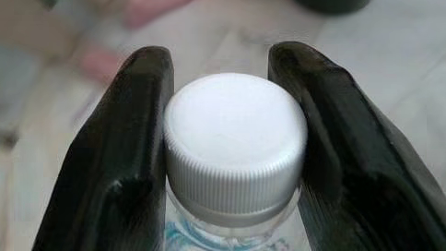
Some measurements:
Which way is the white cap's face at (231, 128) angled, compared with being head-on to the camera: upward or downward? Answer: Upward.
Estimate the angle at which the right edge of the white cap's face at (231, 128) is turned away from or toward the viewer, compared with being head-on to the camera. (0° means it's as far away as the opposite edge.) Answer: 2° toward the viewer.
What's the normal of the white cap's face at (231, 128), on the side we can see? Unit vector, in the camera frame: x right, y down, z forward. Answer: [-0.04, -0.66, -0.75]
